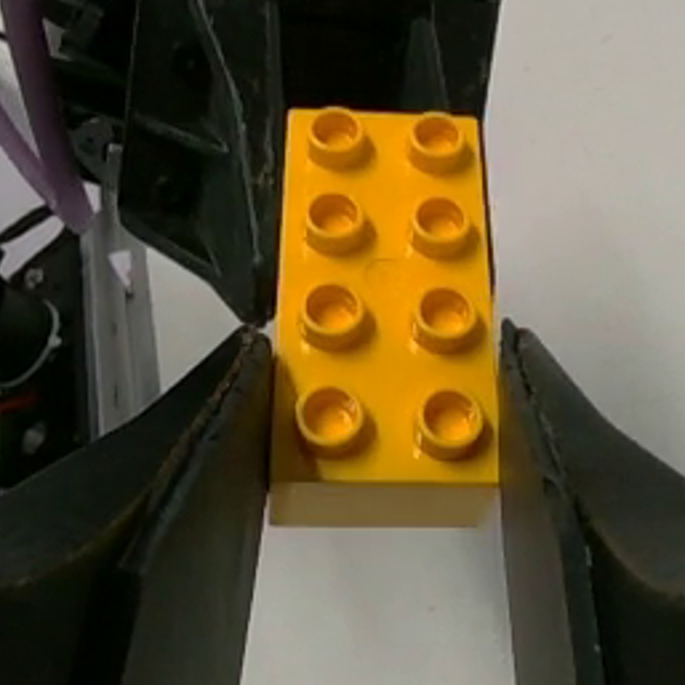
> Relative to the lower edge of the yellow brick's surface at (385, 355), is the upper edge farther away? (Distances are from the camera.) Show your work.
Normal (right, down, forward): (0.04, -0.45, -0.89)
Result: Yep
